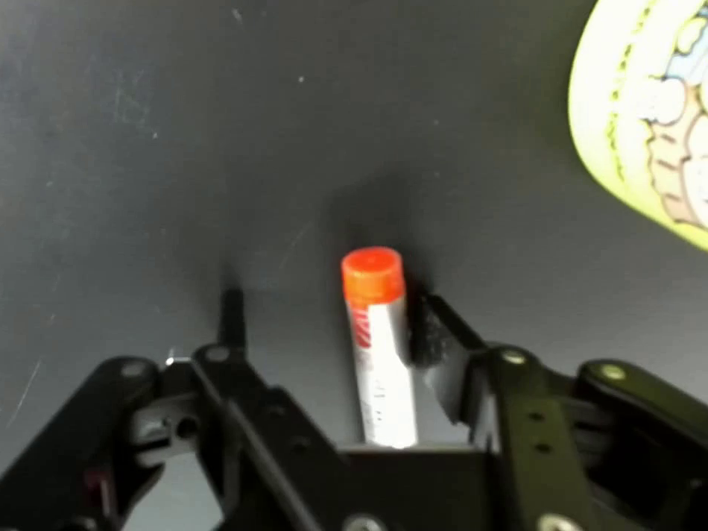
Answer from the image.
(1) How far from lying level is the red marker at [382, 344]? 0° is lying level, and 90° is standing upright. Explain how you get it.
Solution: Ends: lower [393, 448]; upper [372, 246]
Axis, upper to lower (right, down, forward): (0.10, 0.89, 0.44)
Up: (0.21, 0.48, -0.85)
Result: 4 degrees
